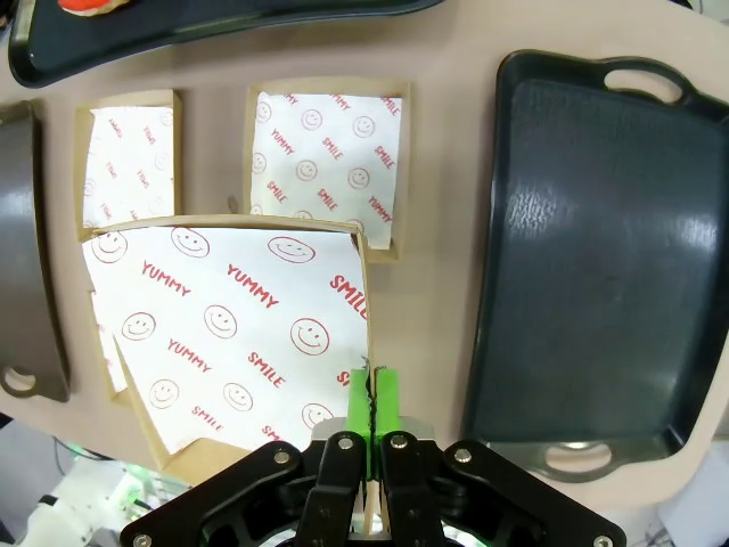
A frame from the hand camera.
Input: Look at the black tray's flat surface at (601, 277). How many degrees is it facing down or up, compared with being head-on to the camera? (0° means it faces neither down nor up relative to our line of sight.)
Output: 17 degrees down
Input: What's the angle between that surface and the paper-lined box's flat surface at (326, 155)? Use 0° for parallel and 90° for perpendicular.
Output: 1 degree
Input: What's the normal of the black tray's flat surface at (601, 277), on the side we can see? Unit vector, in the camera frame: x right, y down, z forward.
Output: x=-0.10, y=0.26, z=-0.96
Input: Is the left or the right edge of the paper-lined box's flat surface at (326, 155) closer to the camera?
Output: right
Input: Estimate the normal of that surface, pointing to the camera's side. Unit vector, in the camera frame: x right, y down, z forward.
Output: x=-0.11, y=0.27, z=-0.96
